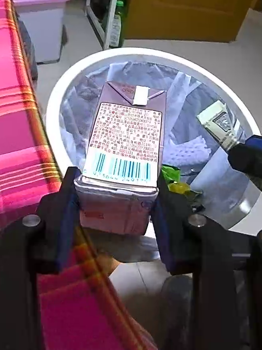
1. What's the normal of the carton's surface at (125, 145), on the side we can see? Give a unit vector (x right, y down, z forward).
x=0.15, y=-0.51, z=-0.85
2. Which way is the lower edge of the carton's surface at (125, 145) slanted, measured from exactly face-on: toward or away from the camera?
Toward.
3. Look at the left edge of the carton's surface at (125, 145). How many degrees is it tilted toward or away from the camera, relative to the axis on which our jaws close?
5° toward.
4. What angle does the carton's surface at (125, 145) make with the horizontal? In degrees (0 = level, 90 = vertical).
4°.
